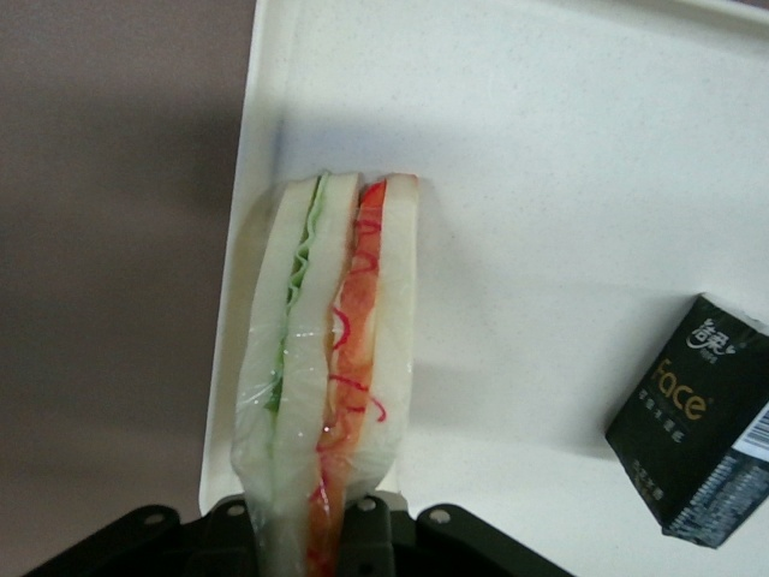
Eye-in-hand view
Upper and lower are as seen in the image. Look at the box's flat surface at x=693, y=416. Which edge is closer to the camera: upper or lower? lower
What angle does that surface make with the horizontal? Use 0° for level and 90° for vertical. 87°
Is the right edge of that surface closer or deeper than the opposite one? closer
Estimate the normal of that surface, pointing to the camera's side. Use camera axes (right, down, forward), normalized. [-0.92, -0.37, -0.12]
